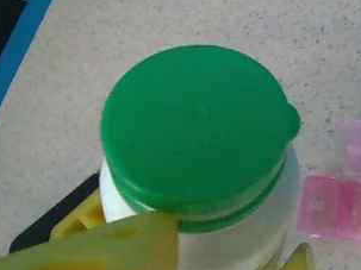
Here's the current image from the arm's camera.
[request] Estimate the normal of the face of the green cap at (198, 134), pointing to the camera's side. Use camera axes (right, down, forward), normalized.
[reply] [-0.11, -0.44, -0.89]
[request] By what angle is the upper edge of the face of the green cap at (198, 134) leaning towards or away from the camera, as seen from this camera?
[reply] 26° away from the camera.
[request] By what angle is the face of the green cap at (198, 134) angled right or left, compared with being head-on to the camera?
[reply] 5° left.
